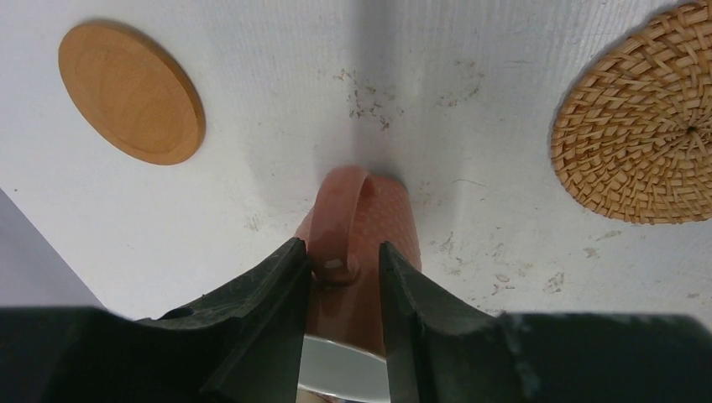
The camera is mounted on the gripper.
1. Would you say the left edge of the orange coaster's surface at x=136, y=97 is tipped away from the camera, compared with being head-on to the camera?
yep
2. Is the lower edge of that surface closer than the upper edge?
nope
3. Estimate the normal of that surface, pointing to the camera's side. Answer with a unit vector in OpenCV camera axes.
[-0.24, 0.63, -0.73]
